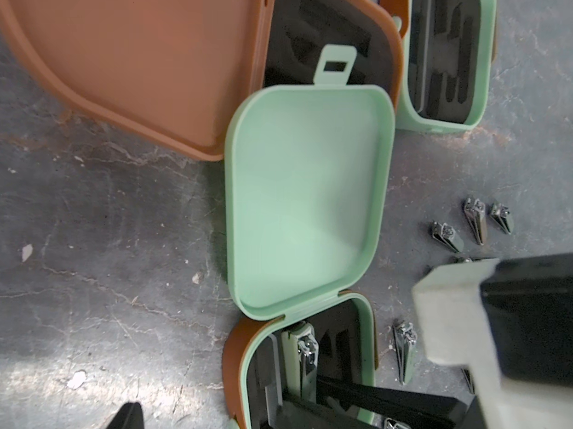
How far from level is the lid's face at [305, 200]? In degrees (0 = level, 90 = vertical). 12°
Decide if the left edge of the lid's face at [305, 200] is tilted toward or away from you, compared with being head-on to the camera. toward me
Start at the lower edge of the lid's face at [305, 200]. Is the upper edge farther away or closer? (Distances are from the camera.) closer
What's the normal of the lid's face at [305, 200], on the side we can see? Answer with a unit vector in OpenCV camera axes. x=0.66, y=0.24, z=-0.72
